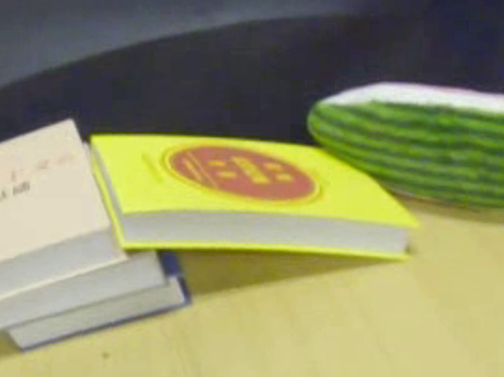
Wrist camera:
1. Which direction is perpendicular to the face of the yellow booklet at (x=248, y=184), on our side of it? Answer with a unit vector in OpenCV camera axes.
[0.16, -0.89, -0.43]
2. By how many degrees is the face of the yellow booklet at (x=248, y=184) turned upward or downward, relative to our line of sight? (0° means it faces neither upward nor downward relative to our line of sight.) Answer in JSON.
{"direction": "up", "degrees": 65}
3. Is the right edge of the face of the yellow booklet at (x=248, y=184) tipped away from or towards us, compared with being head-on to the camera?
Away
